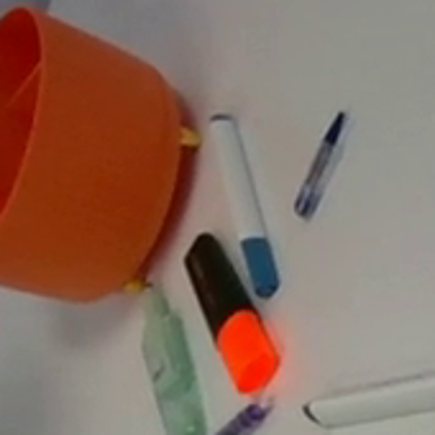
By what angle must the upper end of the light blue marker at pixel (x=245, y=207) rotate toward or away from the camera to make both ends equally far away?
turn it toward the camera by 45 degrees
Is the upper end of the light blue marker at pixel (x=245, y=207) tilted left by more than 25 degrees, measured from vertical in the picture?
no
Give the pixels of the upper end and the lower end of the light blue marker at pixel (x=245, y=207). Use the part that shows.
(x=220, y=113) and (x=269, y=297)
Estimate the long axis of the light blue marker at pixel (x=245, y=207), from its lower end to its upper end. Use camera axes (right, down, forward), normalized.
[-0.16, -0.69, 0.70]
